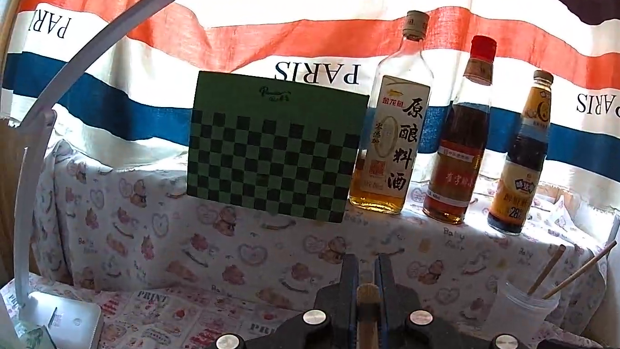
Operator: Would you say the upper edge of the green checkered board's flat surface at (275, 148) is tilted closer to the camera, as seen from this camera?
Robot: yes
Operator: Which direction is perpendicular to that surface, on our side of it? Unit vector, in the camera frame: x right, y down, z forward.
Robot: x=-0.07, y=0.26, z=-0.96
